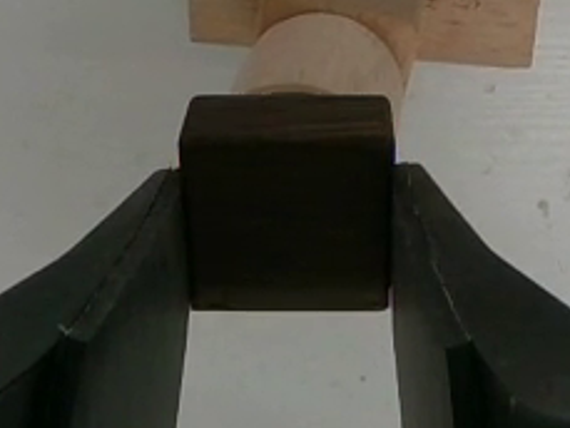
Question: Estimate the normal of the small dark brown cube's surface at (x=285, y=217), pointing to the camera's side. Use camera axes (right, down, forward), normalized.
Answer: x=-0.01, y=0.48, z=-0.88

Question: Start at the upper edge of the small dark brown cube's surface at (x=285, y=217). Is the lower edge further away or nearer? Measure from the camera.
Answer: Further away

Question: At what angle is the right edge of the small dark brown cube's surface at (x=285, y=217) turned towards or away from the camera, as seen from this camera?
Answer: Towards by 1°

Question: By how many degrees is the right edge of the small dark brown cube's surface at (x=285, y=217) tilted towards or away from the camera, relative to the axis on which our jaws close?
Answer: Away by 2°

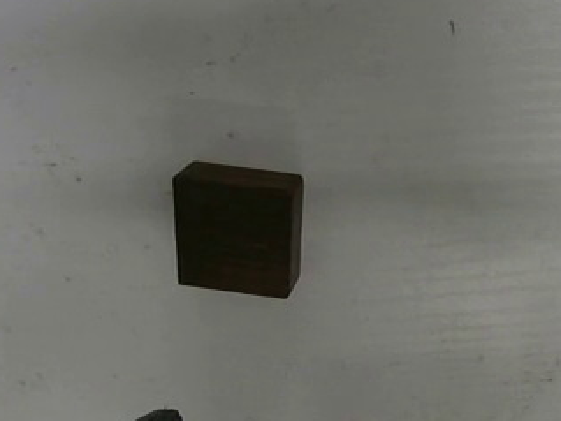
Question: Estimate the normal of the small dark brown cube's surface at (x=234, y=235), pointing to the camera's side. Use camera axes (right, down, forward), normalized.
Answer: x=-0.21, y=0.34, z=-0.92

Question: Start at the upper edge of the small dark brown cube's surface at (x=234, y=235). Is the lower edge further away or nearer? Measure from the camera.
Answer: Further away

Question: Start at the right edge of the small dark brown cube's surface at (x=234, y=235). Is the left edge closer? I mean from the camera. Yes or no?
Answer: No

